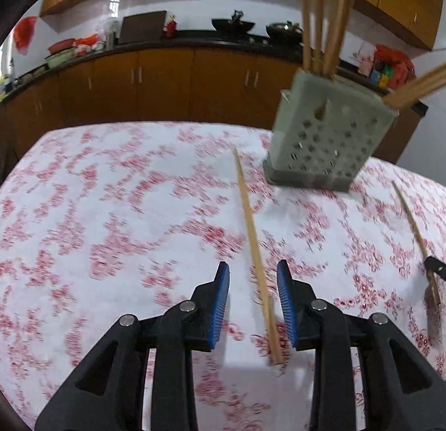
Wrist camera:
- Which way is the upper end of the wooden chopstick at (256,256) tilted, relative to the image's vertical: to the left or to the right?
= Left.
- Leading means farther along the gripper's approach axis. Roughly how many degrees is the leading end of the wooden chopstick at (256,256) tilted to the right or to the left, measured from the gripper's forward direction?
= 12° left.
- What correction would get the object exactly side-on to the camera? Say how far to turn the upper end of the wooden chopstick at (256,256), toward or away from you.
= Turn it 38° toward me.
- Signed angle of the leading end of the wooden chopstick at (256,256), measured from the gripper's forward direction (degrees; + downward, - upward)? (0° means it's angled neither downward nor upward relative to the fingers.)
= -35
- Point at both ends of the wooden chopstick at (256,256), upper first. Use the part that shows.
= (234,147) and (279,363)
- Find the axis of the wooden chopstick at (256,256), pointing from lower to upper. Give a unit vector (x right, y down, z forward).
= (-0.08, -0.76, 0.65)
